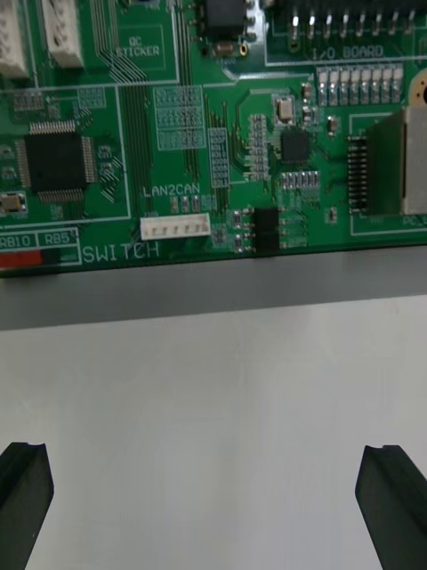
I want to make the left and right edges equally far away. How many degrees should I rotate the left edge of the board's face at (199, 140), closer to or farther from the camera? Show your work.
Normal (right, down, forward): x=0.07, y=0.18, z=-0.98
Result: Turn it farther from the camera by 2 deg.

